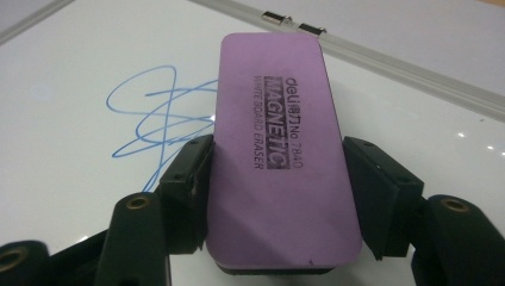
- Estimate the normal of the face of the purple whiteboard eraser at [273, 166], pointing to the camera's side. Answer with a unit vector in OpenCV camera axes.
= [-0.02, -0.48, -0.88]
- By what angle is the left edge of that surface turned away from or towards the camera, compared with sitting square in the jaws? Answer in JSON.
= {"direction": "away", "degrees": 2}
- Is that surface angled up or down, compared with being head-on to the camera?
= Up.
